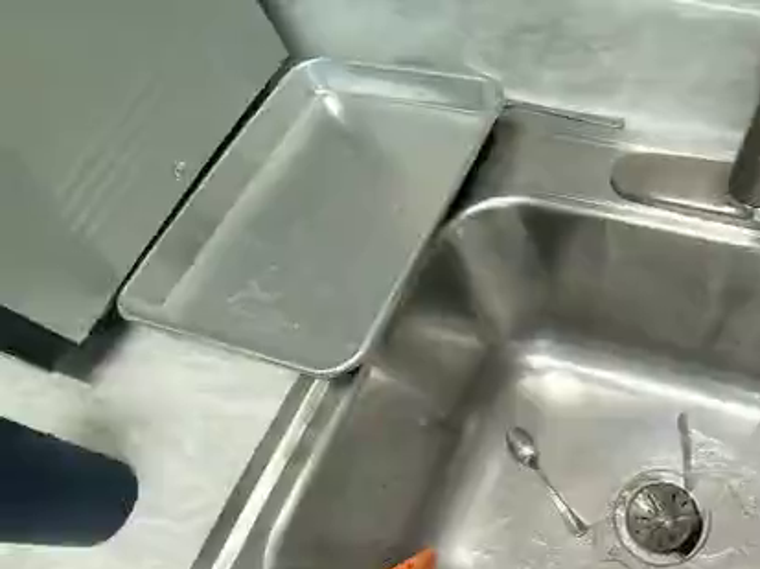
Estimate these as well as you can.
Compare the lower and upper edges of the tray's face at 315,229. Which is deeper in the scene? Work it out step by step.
Normal (right, down, forward): (-0.42, -0.60, -0.68)
Result: upper
